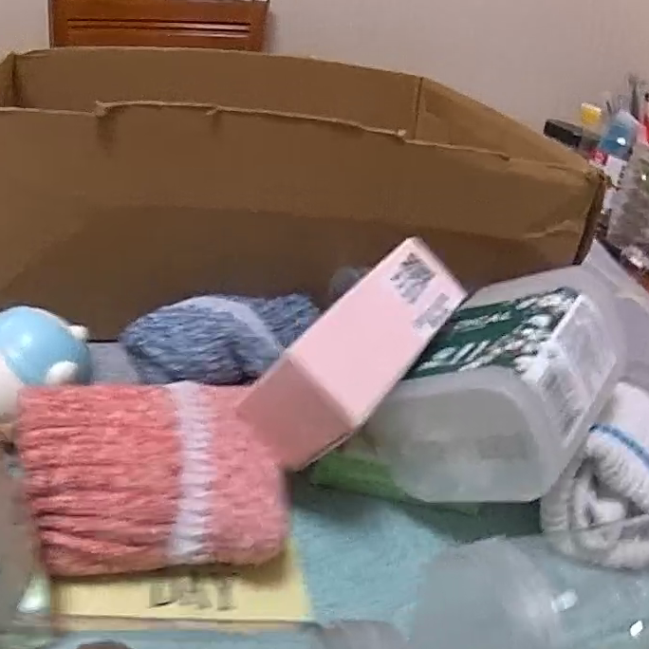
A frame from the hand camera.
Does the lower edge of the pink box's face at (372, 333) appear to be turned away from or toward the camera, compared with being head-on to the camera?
toward the camera

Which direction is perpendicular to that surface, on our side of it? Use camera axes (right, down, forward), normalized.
[0.48, -0.50, -0.73]

